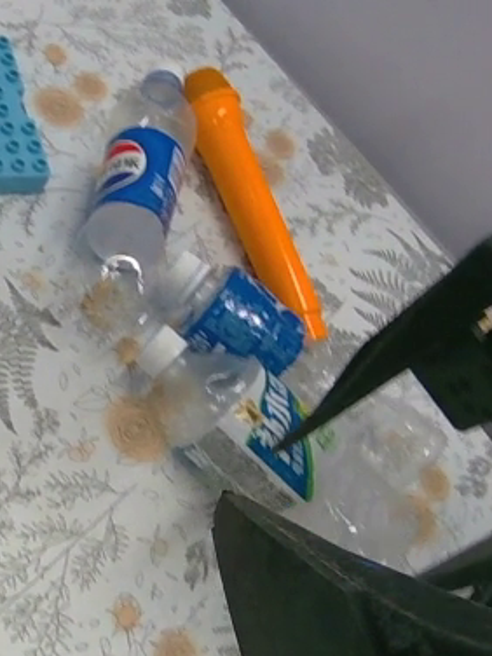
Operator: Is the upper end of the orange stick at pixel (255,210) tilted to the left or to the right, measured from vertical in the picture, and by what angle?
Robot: 25° left.
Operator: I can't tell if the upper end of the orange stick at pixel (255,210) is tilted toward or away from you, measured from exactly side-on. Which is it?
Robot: Away.
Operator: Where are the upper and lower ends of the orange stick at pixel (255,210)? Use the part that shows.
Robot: (191,73) and (314,341)
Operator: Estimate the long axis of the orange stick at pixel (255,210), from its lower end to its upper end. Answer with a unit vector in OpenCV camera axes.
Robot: x=-0.39, y=-0.90, z=0.18
